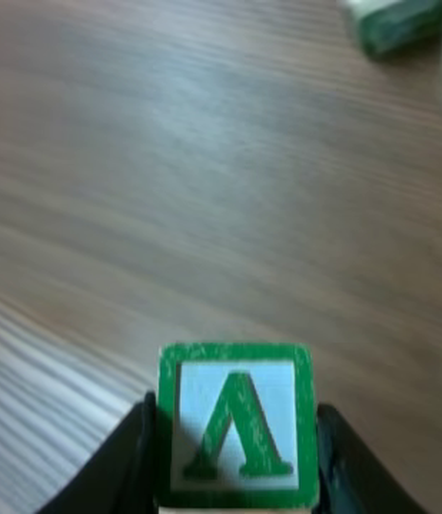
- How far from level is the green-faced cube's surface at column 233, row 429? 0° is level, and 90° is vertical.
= 28 degrees
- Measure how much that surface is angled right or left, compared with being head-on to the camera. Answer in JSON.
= {"direction": "left", "degrees": 1}
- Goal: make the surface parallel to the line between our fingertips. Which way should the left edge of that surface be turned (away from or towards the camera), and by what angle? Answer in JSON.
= {"turn": "none", "degrees": 0}
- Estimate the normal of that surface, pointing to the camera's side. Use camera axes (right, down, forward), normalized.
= (-0.05, -0.33, -0.94)
